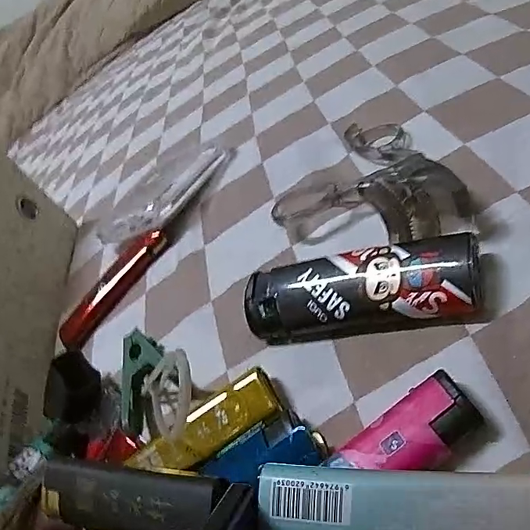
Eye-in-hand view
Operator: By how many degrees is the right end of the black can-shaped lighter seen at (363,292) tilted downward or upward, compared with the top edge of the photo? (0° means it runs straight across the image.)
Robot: upward by 9°
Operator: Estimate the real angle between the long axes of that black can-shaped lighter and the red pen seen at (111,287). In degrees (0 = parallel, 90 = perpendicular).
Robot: 51°
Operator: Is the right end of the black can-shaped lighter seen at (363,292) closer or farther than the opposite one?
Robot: closer
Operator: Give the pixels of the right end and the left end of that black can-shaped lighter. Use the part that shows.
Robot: (482,275) and (245,312)
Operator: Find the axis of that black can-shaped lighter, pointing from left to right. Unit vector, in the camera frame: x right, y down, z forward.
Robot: x=0.81, y=-0.17, z=-0.56
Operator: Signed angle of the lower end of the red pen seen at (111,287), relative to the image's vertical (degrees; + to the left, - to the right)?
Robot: 40
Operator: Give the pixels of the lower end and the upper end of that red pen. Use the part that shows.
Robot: (64,347) and (162,230)
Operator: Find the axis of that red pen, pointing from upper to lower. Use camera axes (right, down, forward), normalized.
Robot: x=-0.69, y=0.71, z=-0.11
